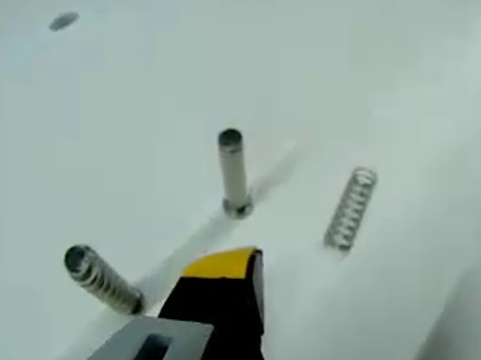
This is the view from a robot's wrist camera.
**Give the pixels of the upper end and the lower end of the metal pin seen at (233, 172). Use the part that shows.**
(228, 128) and (240, 216)

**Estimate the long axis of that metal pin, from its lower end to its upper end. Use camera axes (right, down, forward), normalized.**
(-0.05, -0.56, -0.83)

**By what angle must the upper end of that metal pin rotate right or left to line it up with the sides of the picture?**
Turn it 7 deg right.

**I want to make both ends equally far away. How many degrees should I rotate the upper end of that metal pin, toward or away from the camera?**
Turn it 56 deg away from the camera.

